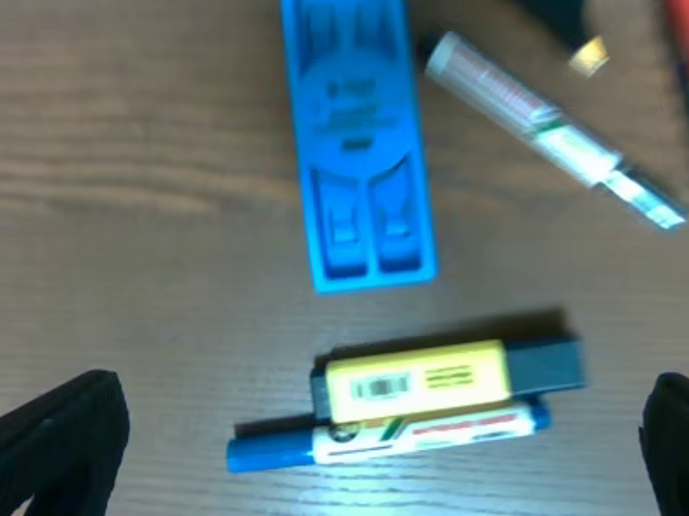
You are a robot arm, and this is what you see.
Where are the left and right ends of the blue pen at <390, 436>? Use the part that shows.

<227, 457> and <550, 414>

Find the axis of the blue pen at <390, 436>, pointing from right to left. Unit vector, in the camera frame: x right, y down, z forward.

(-0.98, 0.14, 0.13)

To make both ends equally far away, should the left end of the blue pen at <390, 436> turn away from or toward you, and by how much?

turn it 6 degrees toward me

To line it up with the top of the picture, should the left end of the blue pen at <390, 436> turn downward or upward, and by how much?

turn it 8 degrees upward

